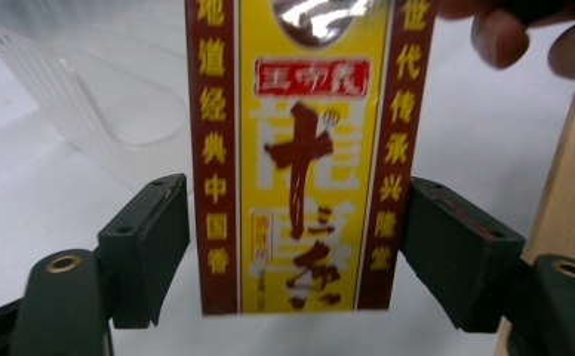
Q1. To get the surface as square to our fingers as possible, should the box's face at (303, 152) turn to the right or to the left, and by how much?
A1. turn it 1 deg left

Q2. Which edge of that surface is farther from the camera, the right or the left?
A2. right

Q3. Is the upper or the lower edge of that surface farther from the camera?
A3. lower

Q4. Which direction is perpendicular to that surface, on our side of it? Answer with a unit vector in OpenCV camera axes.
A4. x=0.09, y=0.30, z=-0.95

